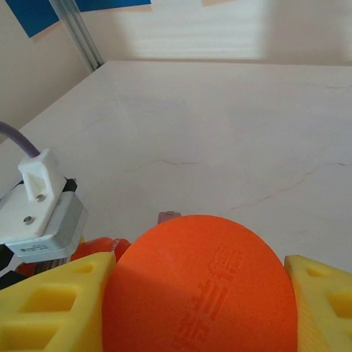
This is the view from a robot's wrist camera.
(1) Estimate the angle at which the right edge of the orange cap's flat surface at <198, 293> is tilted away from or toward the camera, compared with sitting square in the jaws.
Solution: Away from the camera by 2 deg.
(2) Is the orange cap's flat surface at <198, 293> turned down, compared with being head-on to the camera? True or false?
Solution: False.
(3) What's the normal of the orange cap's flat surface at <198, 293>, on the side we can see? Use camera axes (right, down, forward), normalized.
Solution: [-0.02, -0.48, -0.88]
